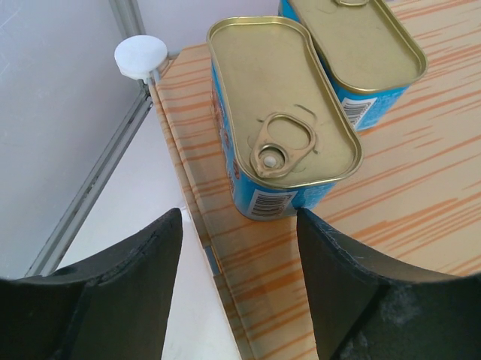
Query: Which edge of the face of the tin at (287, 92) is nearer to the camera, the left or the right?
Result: The left edge
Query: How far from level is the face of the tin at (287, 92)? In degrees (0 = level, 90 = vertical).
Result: 2 degrees
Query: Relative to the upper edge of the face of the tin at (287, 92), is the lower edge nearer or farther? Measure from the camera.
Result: Nearer
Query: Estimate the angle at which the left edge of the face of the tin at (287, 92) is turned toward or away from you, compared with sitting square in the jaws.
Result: Toward me by 5 degrees
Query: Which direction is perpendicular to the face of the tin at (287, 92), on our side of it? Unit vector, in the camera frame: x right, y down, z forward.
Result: x=0.08, y=-0.41, z=-0.91
